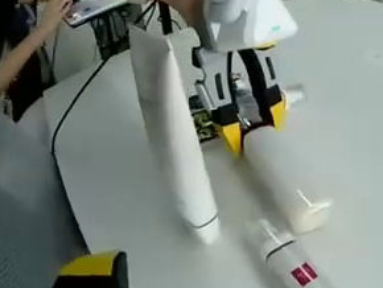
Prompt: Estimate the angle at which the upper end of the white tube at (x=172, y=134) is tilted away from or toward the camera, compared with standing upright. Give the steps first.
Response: Ends: upper (x=143, y=24); lower (x=213, y=240)
Axis, lower to upper (right, down, forward): [-0.24, -0.78, -0.58]
Up: [-0.20, -0.74, -0.64]
Result: 5° away

